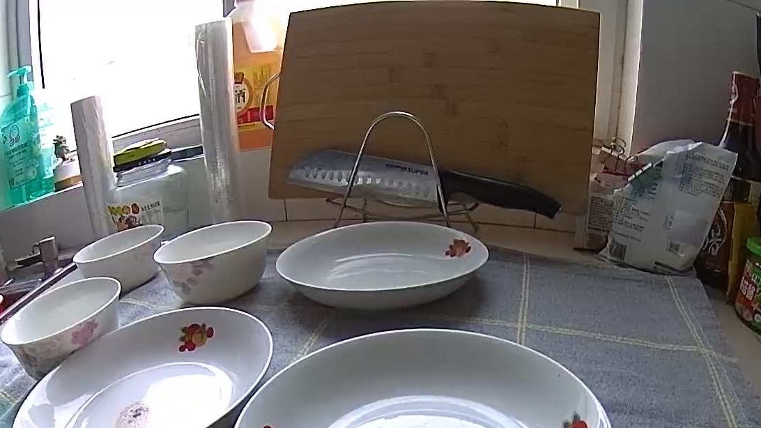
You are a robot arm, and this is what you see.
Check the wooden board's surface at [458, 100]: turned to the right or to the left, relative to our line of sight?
left
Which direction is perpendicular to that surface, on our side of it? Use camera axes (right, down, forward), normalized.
x=-0.28, y=-0.07, z=-0.96
